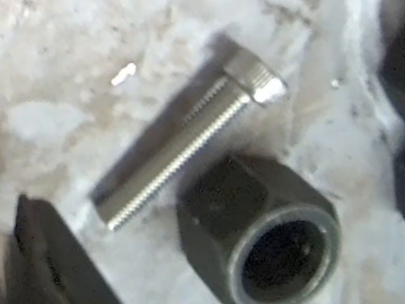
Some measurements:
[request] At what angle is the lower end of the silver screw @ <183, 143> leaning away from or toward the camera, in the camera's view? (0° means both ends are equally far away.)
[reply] away by 4 deg
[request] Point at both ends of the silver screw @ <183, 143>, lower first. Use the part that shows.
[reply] <105, 223> and <263, 62>
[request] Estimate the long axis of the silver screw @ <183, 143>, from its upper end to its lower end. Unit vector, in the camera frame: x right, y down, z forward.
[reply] [-0.70, 0.71, 0.06]
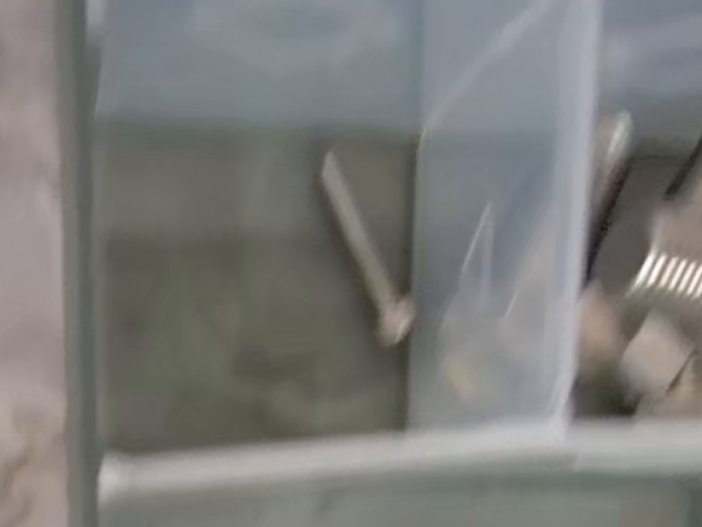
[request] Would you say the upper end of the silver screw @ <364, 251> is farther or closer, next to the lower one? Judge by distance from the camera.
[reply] farther
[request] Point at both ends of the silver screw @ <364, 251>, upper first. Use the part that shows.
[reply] <320, 157> and <405, 340>
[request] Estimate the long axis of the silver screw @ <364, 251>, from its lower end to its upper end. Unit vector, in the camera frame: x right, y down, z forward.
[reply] [-0.49, -0.83, 0.26]
